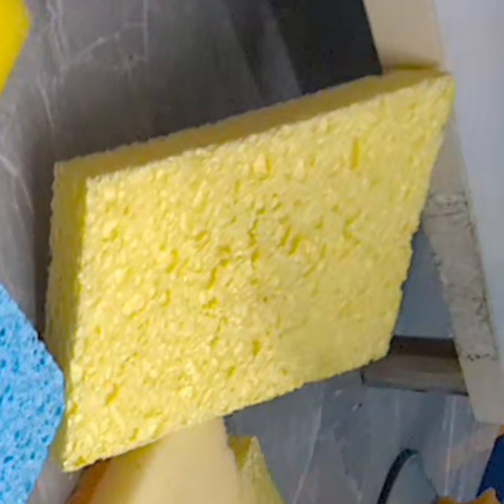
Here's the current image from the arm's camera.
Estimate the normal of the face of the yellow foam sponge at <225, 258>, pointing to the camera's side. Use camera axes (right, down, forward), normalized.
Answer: (0.70, 0.31, -0.64)
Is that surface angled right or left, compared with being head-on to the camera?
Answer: Right.
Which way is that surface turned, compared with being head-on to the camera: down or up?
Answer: Down.
